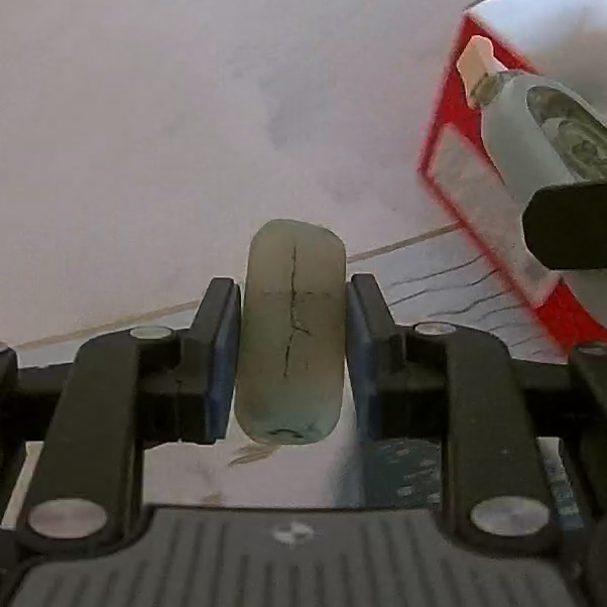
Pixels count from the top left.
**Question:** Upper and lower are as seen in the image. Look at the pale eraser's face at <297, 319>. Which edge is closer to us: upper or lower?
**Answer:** the lower edge

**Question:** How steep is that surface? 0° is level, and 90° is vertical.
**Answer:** 5 degrees

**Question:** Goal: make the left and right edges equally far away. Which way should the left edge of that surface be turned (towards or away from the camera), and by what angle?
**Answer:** turn it away from the camera by 8 degrees

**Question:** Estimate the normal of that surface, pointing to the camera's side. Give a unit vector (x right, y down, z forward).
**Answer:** [0.12, -0.49, -0.86]

